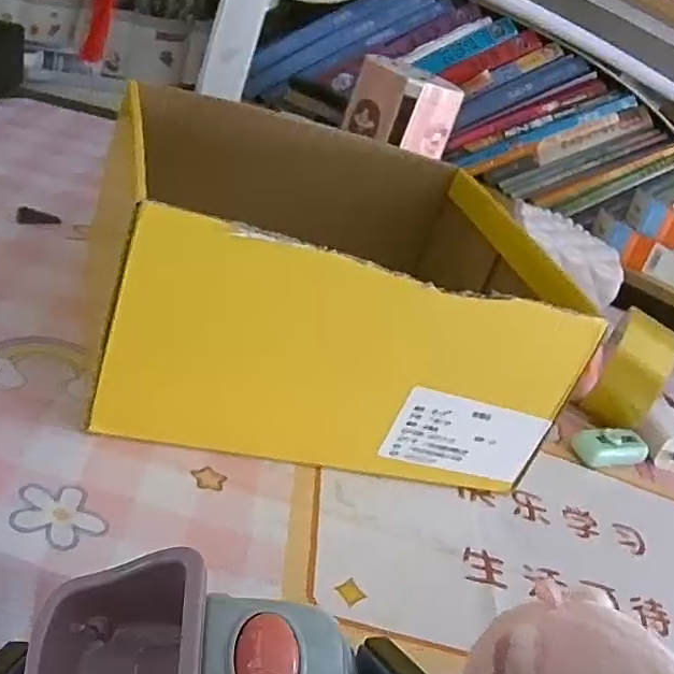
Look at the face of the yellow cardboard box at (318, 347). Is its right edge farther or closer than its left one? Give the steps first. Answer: Normal (right, down, forward): [0.23, 0.54, -0.81]
Result: farther
